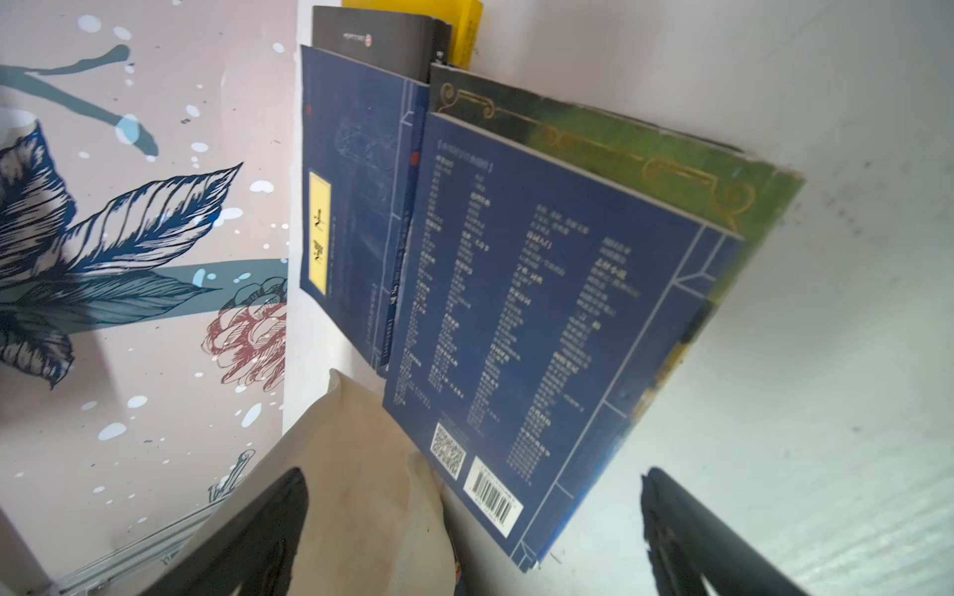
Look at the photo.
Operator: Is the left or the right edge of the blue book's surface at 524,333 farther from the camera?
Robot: left
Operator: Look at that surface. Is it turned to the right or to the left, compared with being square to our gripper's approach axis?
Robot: left
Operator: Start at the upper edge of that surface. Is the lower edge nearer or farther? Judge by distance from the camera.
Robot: farther
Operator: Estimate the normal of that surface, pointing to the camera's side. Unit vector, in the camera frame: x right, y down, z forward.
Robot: x=-0.65, y=0.22, z=-0.73
